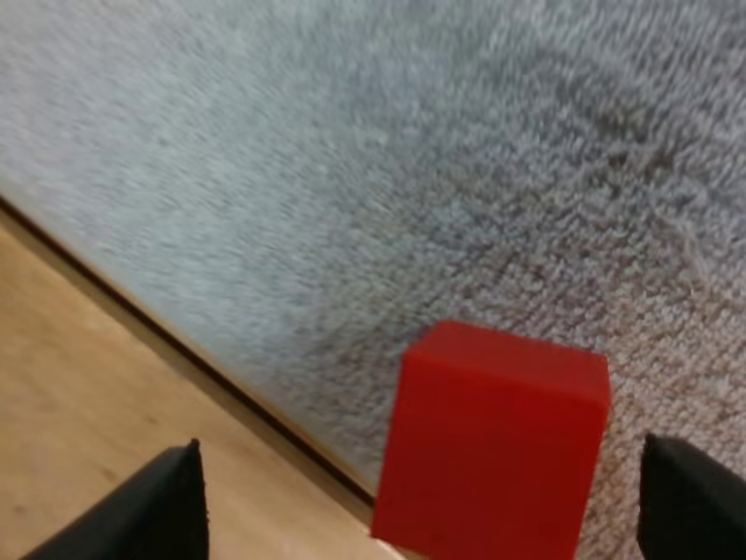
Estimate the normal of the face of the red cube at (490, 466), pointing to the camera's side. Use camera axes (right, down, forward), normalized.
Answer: (-0.31, 0.10, -0.95)
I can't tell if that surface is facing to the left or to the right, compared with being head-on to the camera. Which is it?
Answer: left
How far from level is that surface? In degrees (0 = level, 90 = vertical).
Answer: 2°
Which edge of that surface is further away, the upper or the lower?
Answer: lower
